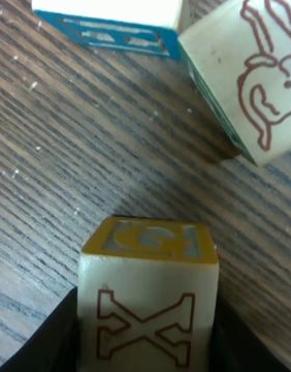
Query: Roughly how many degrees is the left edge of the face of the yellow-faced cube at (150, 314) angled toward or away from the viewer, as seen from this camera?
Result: 4 degrees away from the viewer
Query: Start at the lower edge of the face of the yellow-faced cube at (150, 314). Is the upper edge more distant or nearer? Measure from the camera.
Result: nearer
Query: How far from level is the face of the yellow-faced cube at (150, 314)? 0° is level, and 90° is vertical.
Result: 6 degrees
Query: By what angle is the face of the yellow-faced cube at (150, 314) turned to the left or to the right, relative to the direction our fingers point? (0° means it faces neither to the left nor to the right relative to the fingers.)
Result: 3 degrees to the left
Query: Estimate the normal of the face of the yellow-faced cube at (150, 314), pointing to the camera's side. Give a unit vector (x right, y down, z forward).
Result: (-0.08, 0.10, -0.99)
